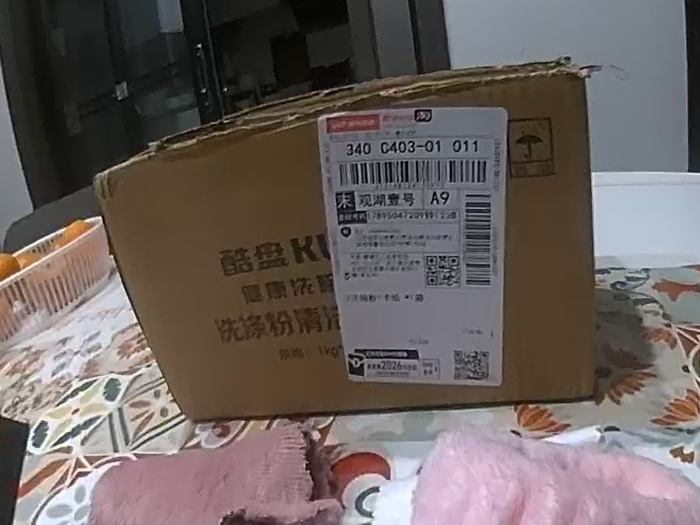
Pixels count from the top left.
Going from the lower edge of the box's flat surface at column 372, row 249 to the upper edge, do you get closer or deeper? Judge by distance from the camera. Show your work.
Normal (right, down, forward): x=-0.28, y=0.39, z=-0.88
Result: closer
